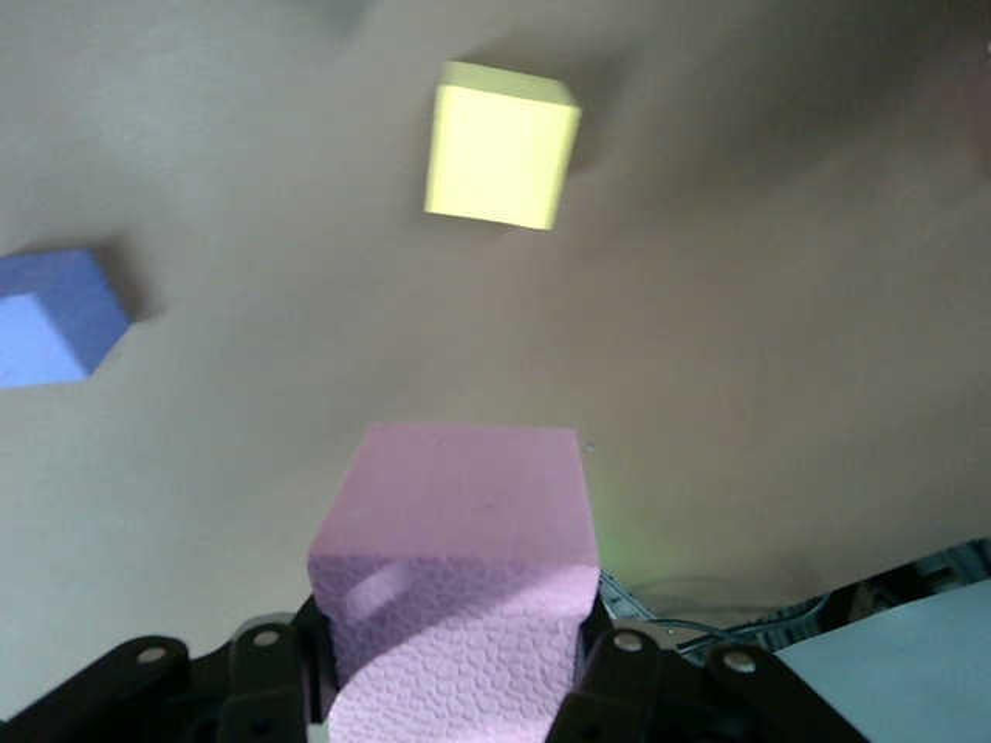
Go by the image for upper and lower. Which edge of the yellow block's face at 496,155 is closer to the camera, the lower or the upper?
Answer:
Upper.
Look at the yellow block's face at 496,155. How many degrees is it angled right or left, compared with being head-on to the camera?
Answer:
1 deg right.
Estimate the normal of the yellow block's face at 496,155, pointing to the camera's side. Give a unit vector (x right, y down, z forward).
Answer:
x=0.02, y=0.59, z=-0.81
